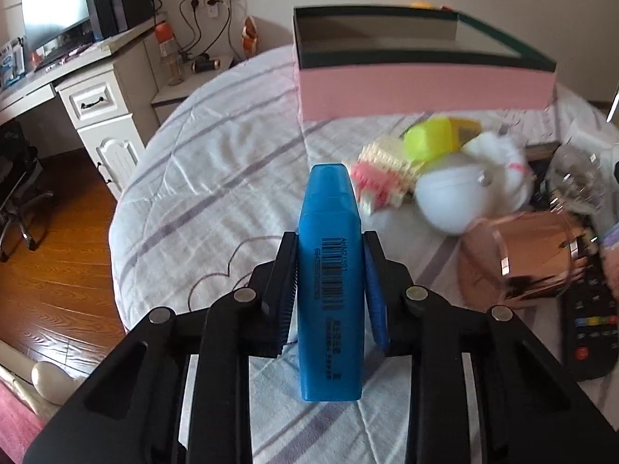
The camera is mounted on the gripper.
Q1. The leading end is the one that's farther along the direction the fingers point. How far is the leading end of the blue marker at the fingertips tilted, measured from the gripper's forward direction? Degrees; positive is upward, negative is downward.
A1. 44

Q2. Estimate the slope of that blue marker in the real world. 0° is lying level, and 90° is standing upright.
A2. 19 degrees

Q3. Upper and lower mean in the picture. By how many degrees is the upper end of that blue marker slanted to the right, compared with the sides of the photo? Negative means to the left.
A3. -1

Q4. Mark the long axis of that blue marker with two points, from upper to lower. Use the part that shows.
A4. column 328, row 164 and column 332, row 401

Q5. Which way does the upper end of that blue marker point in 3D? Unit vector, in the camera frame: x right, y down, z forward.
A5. [0.01, -0.96, 0.29]

